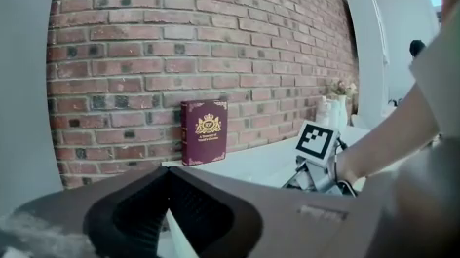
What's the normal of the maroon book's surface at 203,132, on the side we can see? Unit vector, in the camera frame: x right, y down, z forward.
[0.58, 0.25, -0.77]
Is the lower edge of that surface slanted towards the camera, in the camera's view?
no
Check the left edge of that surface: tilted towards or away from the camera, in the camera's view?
towards the camera
